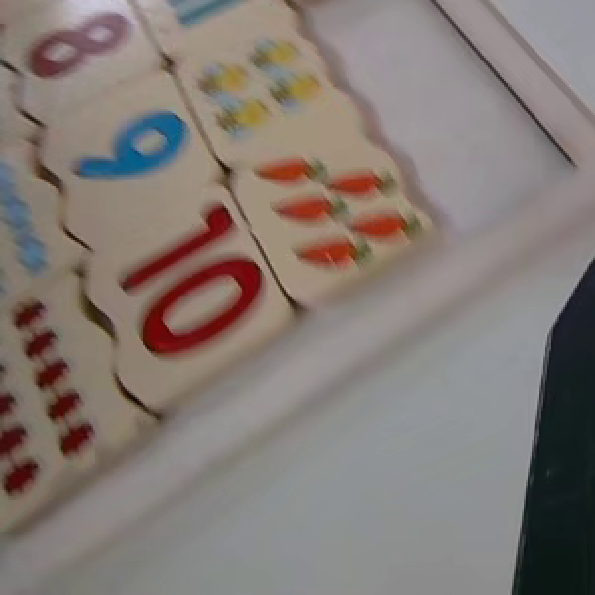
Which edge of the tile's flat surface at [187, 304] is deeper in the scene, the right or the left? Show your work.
Normal (right, down, forward): (-0.37, -0.39, -0.84)
Result: The left edge.
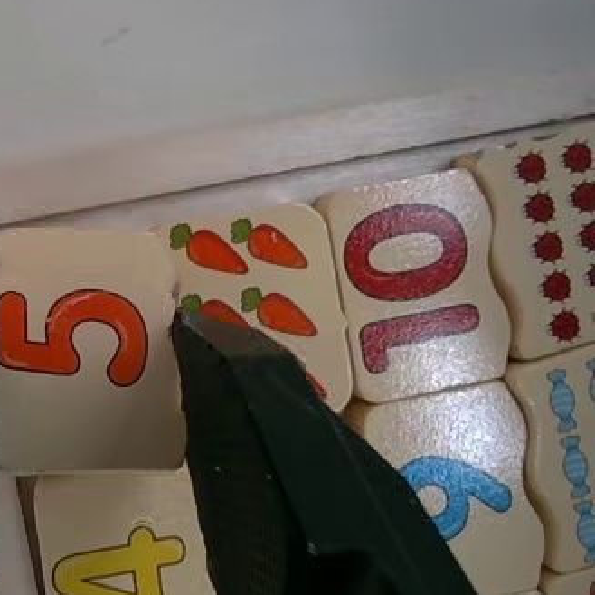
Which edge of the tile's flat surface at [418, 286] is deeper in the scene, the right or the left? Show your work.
Normal (right, down, forward): (0.43, 0.04, -0.90)
Result: The right edge.
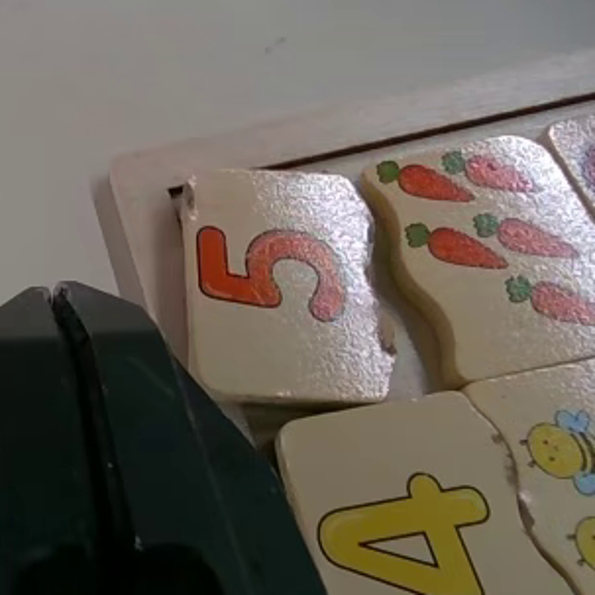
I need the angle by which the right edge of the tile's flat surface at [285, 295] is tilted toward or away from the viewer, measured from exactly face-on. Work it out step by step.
Normal (right, down, forward): (0.21, -0.43, -0.88)
Result: Away from the viewer by 13°.
